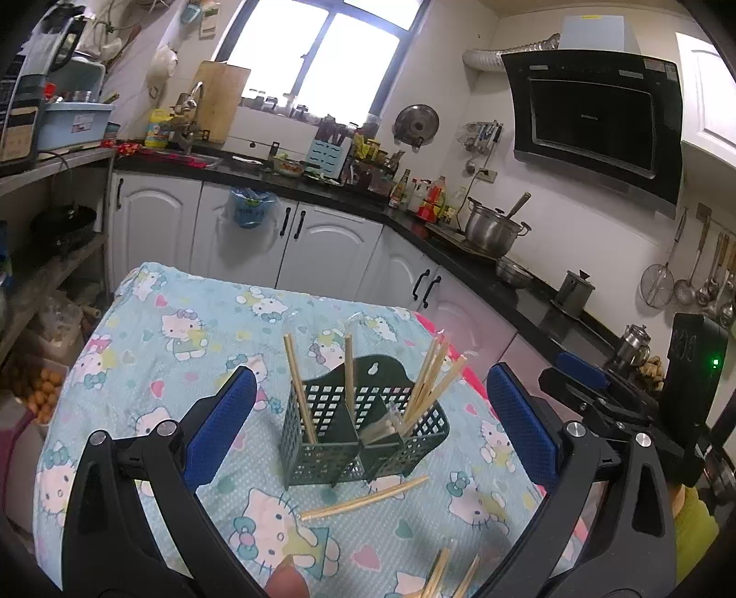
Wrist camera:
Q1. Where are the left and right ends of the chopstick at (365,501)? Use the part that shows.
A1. (300,517) and (428,477)

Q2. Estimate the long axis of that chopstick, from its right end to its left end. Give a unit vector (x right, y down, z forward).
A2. [-0.83, -0.08, -0.55]

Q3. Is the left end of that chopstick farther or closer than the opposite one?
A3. Closer.

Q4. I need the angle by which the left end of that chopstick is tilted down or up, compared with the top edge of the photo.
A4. Down by 18°.

